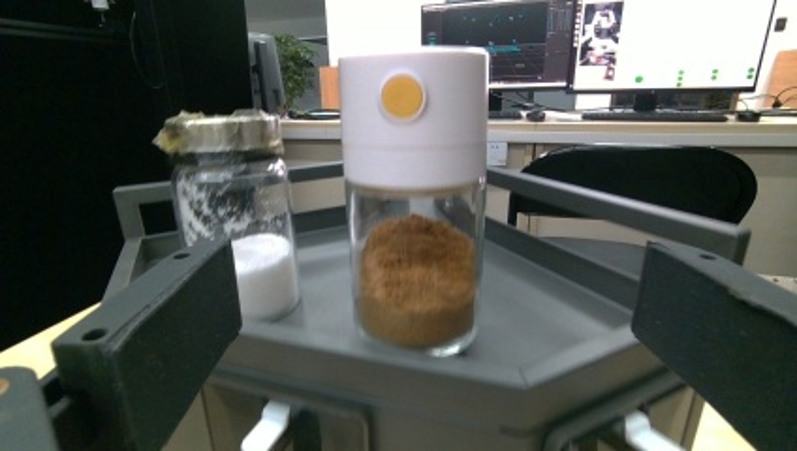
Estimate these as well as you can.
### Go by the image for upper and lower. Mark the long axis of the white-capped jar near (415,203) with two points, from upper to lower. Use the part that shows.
(416,48) and (414,354)

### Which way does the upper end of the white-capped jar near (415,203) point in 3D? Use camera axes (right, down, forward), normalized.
(-0.01, -0.95, -0.31)

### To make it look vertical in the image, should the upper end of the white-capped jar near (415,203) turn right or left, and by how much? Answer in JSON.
{"turn": "none", "degrees": 0}

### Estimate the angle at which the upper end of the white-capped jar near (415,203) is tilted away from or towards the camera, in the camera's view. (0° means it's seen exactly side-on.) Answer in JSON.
{"direction": "towards", "degrees": 17}

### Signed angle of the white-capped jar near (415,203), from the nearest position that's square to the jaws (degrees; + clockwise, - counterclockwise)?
-1

